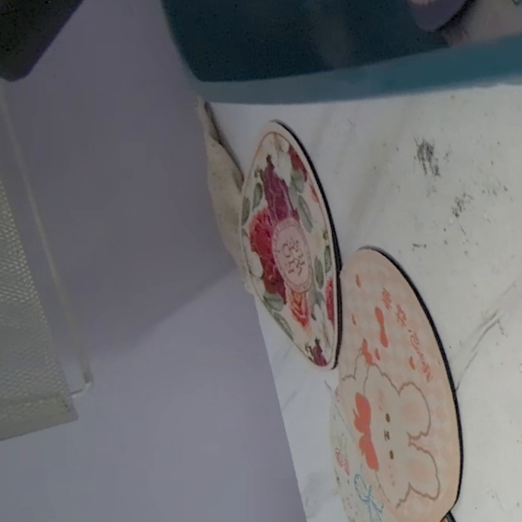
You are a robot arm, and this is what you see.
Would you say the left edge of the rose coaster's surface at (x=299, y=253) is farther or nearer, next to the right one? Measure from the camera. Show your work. Normal (right, down, forward): [-0.96, 0.13, -0.24]
Result: Farther
